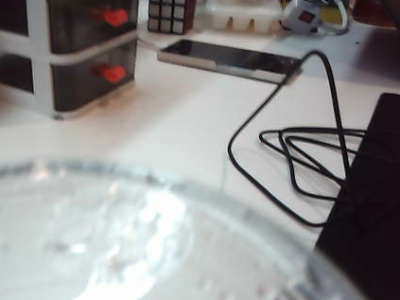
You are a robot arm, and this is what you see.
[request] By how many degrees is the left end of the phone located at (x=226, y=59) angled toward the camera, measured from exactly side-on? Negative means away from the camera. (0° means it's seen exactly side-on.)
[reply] -13
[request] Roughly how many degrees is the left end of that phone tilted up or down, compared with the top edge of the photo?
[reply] 10 degrees up
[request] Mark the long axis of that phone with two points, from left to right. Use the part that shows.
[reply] (x=158, y=48) and (x=297, y=72)
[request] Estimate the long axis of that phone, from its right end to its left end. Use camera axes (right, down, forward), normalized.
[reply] (-0.94, -0.26, 0.22)
